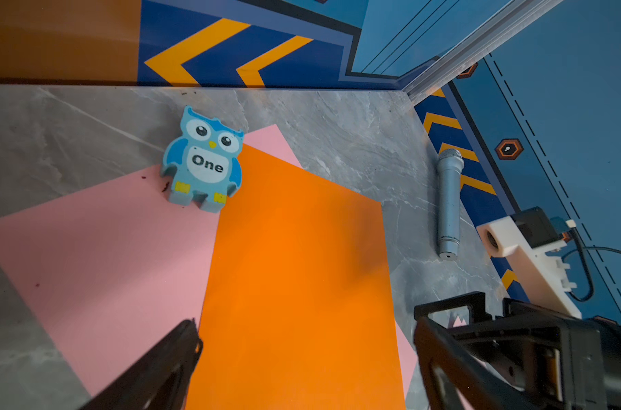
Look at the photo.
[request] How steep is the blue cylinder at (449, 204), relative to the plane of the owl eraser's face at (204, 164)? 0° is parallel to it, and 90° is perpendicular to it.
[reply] 4°
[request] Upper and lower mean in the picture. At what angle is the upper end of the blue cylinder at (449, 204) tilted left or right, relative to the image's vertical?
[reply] right by 2°
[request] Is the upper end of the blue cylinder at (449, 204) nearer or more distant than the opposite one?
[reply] more distant
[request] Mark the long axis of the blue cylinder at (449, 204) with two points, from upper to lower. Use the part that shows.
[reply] (451, 148) and (447, 260)
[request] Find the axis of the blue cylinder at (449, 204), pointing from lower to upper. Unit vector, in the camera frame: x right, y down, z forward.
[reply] (0.36, -0.77, 0.53)
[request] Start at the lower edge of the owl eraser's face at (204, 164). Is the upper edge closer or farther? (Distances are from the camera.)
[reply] farther
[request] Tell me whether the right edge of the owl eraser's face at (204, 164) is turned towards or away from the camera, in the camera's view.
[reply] away from the camera
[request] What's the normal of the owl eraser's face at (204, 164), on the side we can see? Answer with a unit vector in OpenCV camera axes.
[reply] (0.60, -0.32, -0.73)
